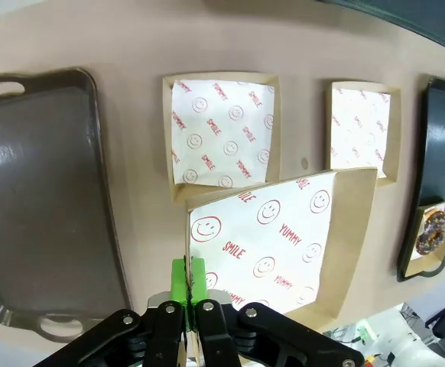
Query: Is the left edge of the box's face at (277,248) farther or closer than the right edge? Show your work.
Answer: Normal (right, down, forward): [0.44, 0.29, -0.85]
Result: Closer.
